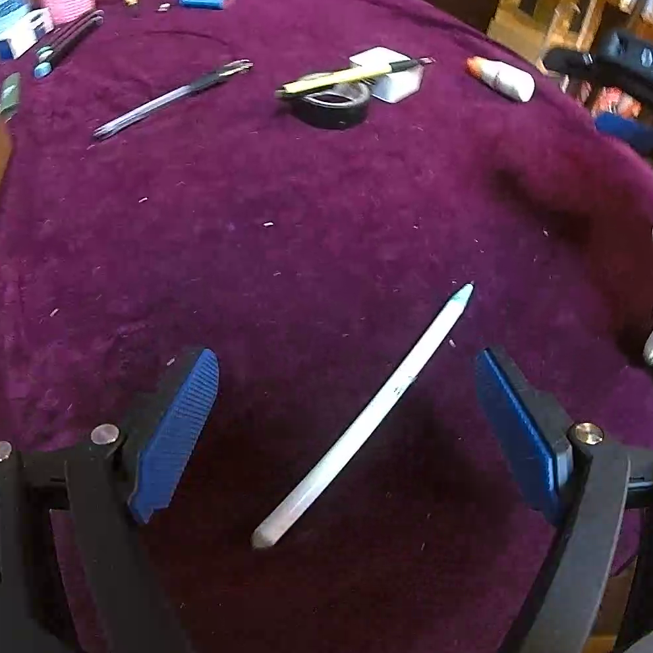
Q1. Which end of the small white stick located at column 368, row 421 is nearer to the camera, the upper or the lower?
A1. Lower.

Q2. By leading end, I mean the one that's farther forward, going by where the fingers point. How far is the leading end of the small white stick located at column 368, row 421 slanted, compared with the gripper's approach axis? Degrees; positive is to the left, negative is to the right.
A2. -40

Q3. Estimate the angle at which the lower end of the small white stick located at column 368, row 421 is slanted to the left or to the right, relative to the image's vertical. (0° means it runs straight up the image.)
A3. 40° left.

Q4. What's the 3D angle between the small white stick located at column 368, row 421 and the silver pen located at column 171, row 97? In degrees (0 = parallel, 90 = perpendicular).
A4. 4°.

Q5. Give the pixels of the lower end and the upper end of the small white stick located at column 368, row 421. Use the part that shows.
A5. column 253, row 547 and column 471, row 283

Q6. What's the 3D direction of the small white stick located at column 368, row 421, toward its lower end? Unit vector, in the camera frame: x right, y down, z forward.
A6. x=-0.63, y=0.63, z=-0.46

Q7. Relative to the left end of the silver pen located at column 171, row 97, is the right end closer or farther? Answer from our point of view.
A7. Farther.

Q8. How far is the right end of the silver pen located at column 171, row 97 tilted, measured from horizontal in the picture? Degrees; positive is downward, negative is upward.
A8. -25

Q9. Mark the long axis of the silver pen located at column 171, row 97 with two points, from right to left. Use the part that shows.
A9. column 252, row 62 and column 94, row 137

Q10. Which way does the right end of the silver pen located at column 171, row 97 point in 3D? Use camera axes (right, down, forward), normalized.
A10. x=0.65, y=-0.65, z=0.40

